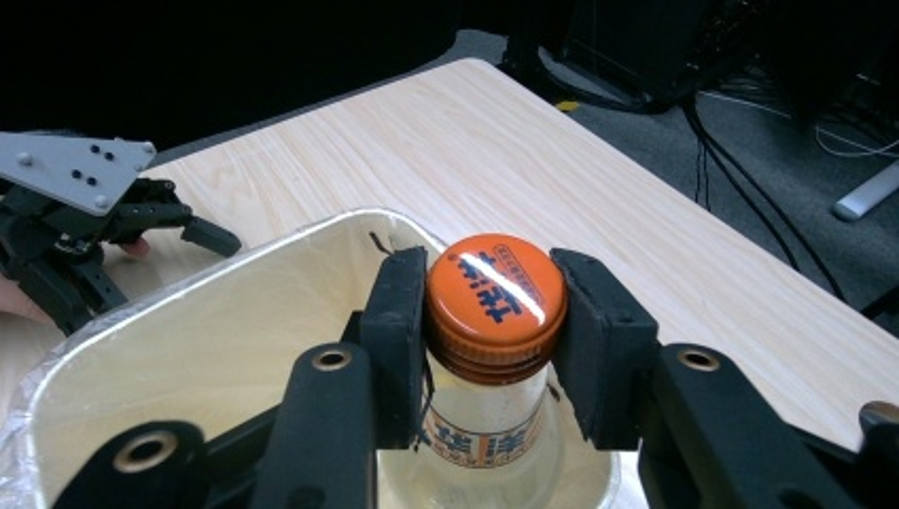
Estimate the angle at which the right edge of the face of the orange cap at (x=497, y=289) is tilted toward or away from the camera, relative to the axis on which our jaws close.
away by 1 deg
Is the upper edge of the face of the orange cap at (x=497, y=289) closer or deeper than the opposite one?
deeper
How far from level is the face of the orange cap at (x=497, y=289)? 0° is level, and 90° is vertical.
5 deg
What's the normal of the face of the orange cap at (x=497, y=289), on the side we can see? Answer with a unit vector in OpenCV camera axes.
x=0.02, y=-0.68, z=-0.73
